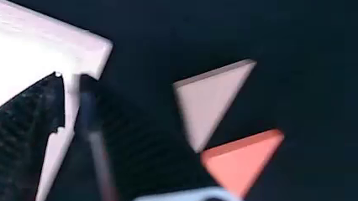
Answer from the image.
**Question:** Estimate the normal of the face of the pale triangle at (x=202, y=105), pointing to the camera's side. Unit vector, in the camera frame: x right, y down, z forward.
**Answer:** (0.36, 0.34, -0.87)

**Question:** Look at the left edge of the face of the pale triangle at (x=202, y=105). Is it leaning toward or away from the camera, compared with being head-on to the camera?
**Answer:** toward the camera

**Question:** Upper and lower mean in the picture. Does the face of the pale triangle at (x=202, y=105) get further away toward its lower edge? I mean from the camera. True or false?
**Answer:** true

